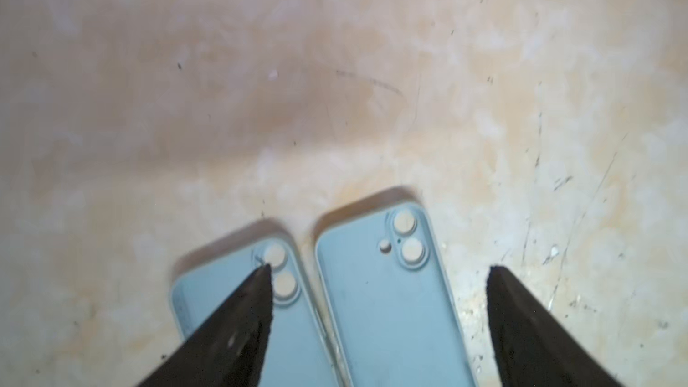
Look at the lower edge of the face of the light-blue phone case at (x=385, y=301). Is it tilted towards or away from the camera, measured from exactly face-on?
away
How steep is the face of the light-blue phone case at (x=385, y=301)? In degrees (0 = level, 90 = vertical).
0°
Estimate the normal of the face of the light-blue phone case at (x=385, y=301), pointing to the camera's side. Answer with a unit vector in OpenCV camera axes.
x=-0.01, y=0.15, z=-0.99
